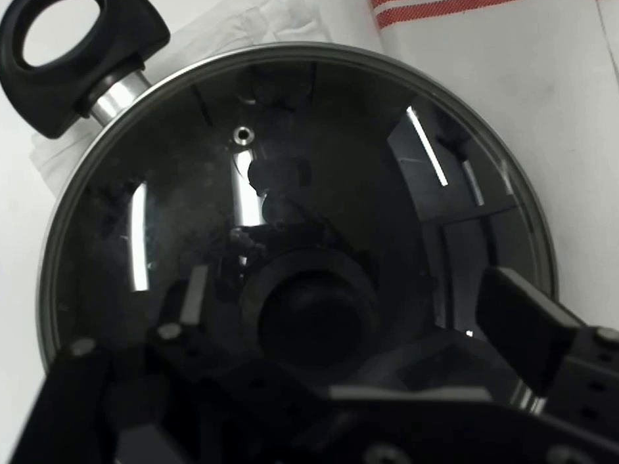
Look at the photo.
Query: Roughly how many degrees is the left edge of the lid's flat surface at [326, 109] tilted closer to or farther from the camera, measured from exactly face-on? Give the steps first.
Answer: Normal (right, down, forward): [0.12, 0.06, -0.99]
Result: 9 degrees closer
